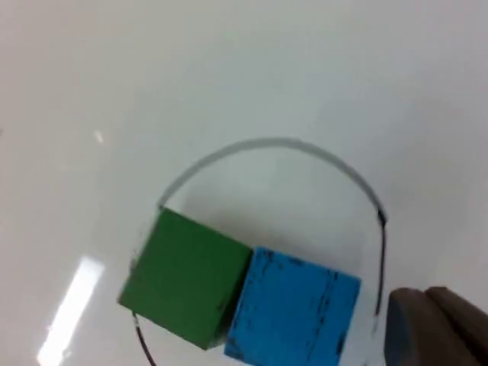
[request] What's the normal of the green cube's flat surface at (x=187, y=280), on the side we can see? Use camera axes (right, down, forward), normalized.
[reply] x=-0.17, y=-0.22, z=-0.96
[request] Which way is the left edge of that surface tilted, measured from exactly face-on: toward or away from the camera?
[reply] away from the camera
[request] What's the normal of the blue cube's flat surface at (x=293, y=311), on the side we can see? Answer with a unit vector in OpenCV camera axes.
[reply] x=-0.16, y=-0.22, z=-0.96
